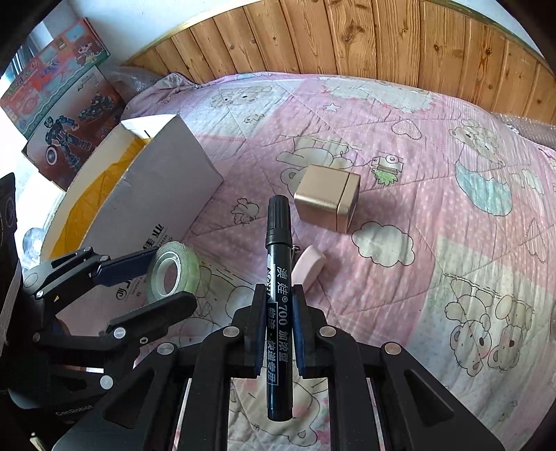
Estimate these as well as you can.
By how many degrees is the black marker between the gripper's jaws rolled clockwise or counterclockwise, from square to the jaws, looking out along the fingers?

Counterclockwise by 1 degree.

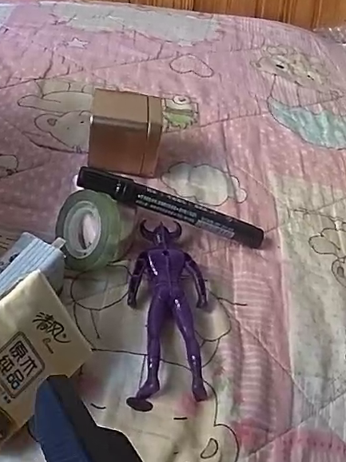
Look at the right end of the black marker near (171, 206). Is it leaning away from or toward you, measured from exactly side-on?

Away from me.

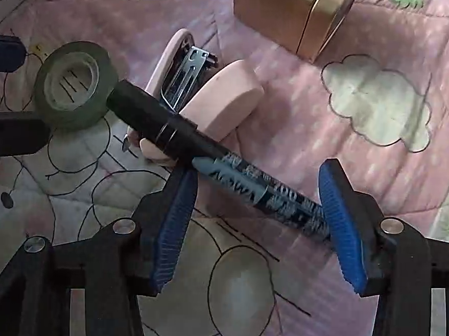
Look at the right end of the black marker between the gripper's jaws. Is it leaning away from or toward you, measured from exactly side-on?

Away from me.

